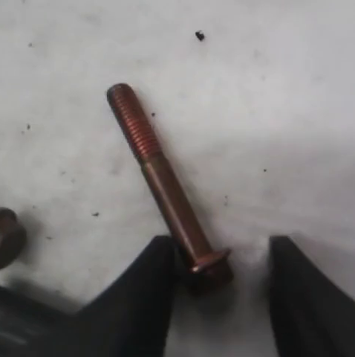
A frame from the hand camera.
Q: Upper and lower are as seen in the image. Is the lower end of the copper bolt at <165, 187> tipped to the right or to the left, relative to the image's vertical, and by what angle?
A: Right by 26°.
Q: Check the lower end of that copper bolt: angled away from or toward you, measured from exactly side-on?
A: Toward.
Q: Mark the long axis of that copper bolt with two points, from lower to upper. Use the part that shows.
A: <214, 289> and <115, 84>
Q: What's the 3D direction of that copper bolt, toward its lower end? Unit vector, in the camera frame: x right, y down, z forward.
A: (0.43, 0.88, -0.20)
